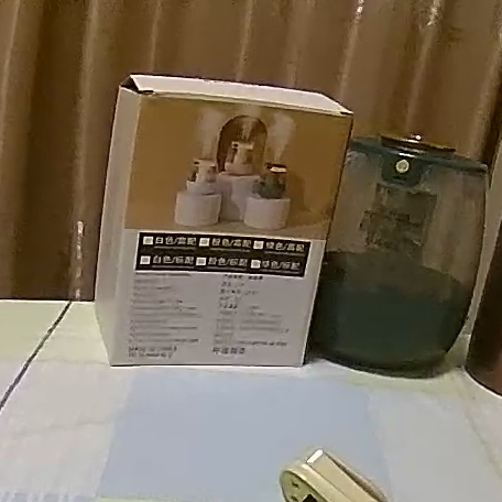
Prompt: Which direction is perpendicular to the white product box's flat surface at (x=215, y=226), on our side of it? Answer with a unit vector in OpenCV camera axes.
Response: x=0.23, y=0.24, z=-0.94

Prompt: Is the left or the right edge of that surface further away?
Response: right

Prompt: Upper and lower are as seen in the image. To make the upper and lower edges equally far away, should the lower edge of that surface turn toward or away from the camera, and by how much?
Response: turn it 12° toward the camera

